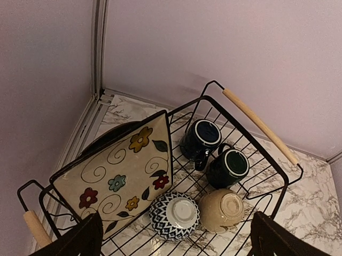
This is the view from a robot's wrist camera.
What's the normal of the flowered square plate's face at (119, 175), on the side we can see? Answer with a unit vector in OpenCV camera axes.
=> x=0.73, y=0.38, z=-0.57
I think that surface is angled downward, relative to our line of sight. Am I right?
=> Yes.
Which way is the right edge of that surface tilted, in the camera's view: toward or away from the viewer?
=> Away.
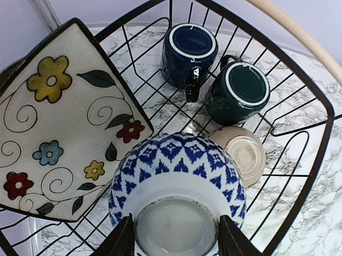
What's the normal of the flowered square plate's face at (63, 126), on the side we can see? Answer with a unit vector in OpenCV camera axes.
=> x=0.70, y=0.49, z=-0.52
